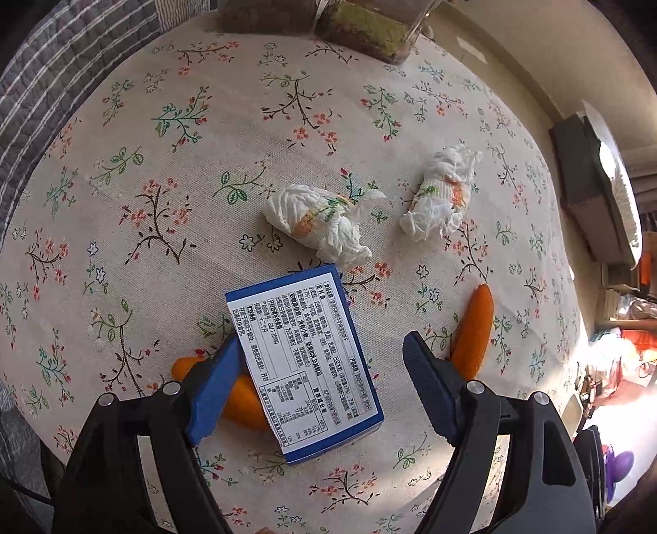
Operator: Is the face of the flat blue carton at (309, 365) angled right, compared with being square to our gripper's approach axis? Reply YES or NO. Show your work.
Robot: Normal (right, down, forward): (0.29, -0.23, -0.93)
Fingers: (-0.03, -0.25, 0.97)
Result: YES
